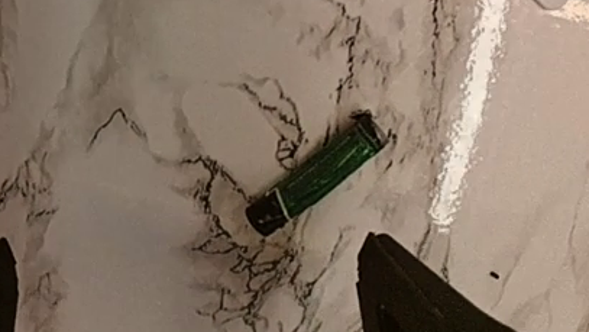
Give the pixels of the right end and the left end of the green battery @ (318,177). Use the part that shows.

(380,124) and (253,226)

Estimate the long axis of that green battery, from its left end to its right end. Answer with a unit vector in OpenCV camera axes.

(0.77, -0.62, -0.16)

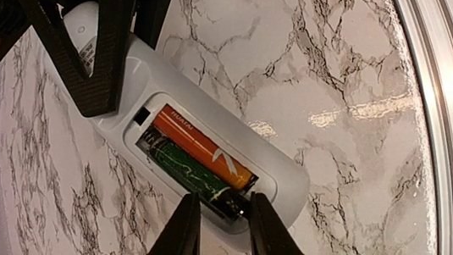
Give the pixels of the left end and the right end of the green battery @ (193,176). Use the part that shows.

(143,134) and (245,215)

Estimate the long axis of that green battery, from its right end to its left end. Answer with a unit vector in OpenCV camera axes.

(-0.80, -0.59, 0.13)

